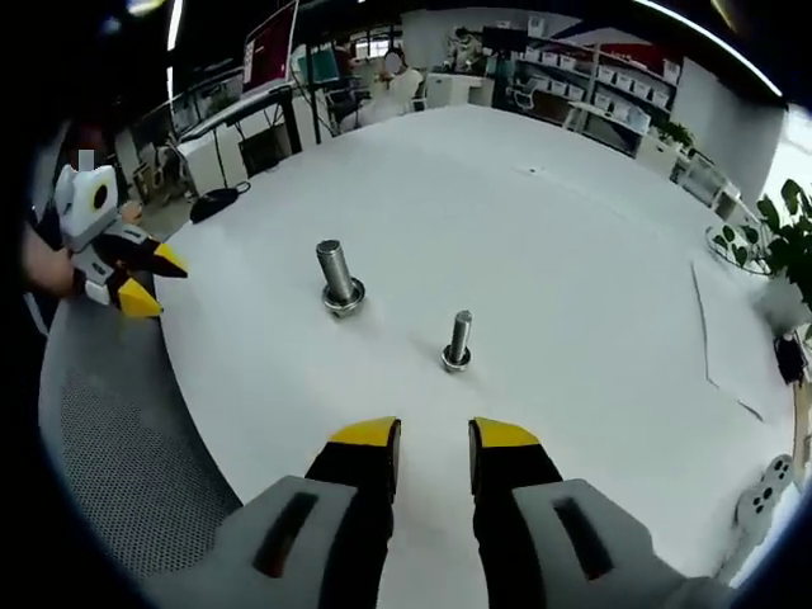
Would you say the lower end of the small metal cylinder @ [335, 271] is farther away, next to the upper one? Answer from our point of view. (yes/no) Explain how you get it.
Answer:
Ends: lower [346, 302]; upper [326, 240]
Axis, upper to lower (right, down, forward): [0.07, 0.64, 0.76]
Result: yes
